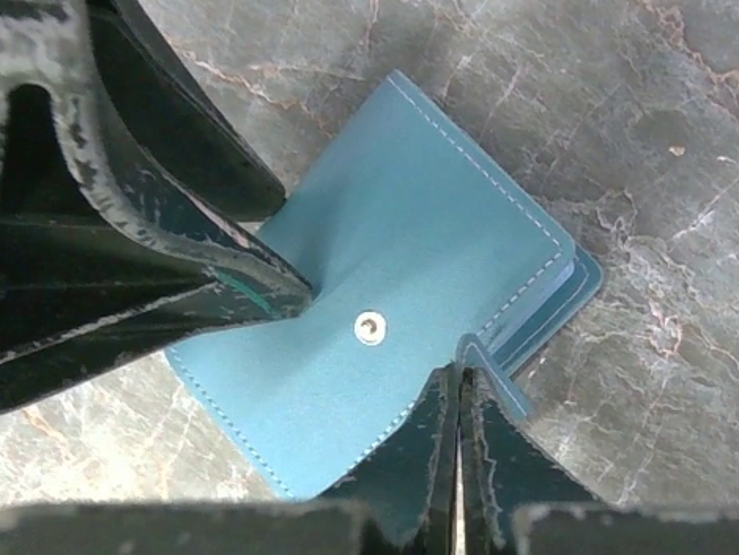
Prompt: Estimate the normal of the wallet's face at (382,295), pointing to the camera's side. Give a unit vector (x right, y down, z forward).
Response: [-0.44, -0.03, -0.90]

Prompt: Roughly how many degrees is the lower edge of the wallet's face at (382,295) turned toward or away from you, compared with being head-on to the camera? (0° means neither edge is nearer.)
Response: 0°.

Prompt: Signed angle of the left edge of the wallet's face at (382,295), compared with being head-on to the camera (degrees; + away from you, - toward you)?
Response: 25

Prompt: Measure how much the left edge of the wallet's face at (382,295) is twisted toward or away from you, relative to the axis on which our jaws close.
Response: Away by 18°.

